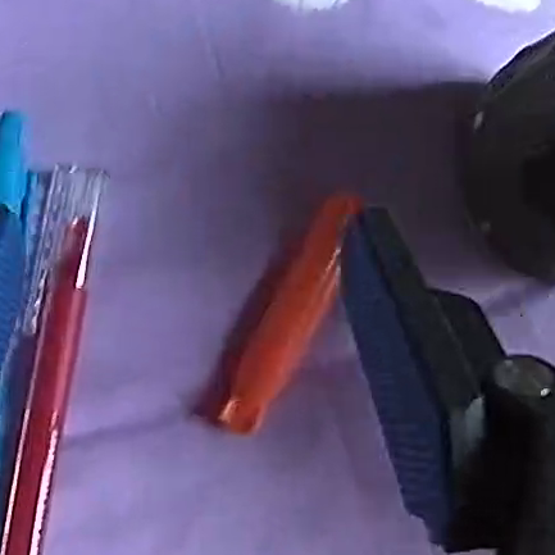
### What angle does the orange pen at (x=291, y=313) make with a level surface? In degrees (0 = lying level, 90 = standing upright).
6 degrees

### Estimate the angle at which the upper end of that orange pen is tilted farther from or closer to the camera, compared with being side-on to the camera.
Farther by 11 degrees

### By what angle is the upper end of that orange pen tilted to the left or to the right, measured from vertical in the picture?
Right by 26 degrees

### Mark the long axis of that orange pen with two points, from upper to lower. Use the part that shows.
(x=346, y=193) and (x=232, y=430)

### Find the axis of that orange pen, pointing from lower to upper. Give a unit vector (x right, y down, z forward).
[0.42, -0.88, 0.22]

